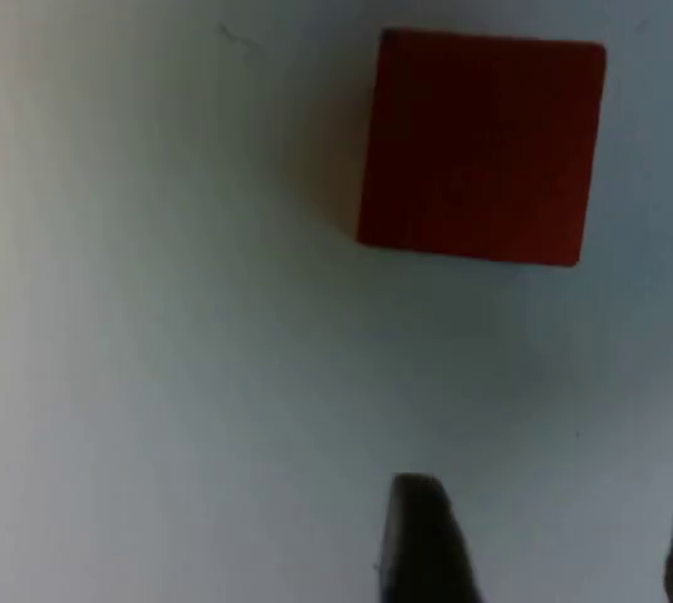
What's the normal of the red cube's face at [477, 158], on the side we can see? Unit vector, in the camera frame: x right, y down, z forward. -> x=-0.13, y=0.05, z=-0.99
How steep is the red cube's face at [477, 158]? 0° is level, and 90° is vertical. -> 5 degrees
